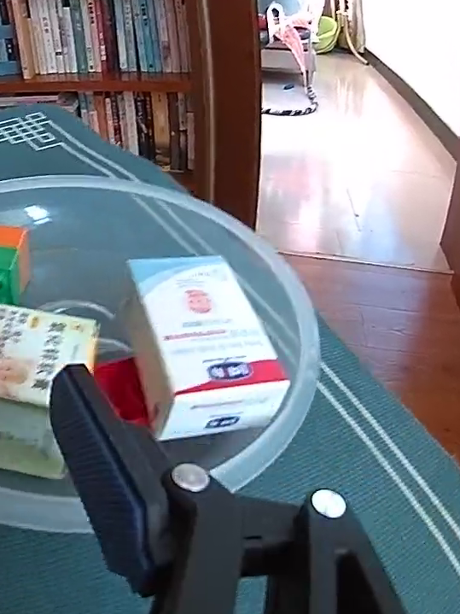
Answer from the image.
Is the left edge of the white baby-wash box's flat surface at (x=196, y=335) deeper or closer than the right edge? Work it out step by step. Normal (right, down, forward): (0.24, -0.76, -0.60)
Result: closer
